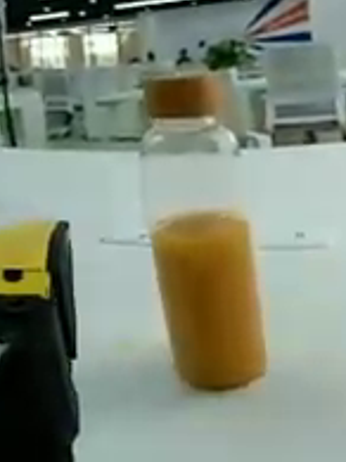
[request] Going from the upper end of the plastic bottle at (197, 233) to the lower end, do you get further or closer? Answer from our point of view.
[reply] further
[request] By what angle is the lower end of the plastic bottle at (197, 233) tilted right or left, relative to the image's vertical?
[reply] 9° right
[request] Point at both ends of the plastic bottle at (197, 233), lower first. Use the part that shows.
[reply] (225, 389) and (175, 75)
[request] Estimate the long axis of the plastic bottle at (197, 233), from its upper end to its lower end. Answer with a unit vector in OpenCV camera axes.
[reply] [0.13, 0.95, 0.29]
